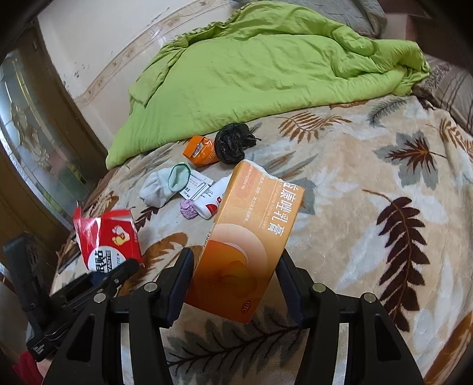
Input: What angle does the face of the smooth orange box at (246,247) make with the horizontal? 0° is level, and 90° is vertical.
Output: 40°
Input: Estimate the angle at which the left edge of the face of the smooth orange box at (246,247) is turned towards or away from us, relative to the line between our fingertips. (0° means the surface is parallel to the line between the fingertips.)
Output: 0°
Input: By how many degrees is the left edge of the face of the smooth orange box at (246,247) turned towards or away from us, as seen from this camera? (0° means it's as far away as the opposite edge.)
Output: Towards us by 4°
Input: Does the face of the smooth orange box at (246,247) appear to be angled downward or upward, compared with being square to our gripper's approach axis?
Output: Upward
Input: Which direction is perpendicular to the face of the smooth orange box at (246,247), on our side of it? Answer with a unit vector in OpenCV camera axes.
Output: [0.02, -0.27, -0.96]
